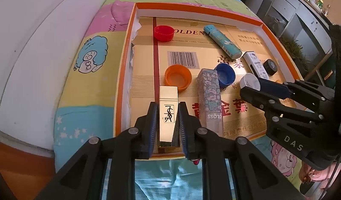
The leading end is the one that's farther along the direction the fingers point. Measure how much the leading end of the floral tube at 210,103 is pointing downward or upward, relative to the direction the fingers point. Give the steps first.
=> Ends: upper 205,68; lower 213,138
Axis, lower to upper (right, down, forward): [0.03, -0.92, 0.39]
Fingers: [-0.02, -0.46, 0.89]
Result: Up by 39 degrees
